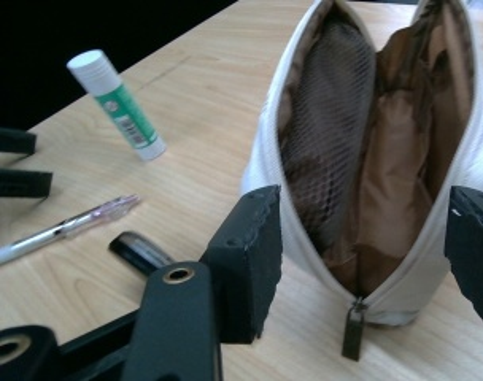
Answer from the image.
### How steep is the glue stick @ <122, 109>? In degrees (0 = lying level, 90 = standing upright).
89 degrees

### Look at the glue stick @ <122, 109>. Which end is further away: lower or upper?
The lower end

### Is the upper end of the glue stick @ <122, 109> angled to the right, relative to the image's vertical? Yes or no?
No

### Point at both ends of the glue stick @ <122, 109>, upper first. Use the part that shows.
<81, 53> and <156, 157>

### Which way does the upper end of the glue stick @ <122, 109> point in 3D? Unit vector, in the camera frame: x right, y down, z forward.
(-0.34, -0.66, -0.67)

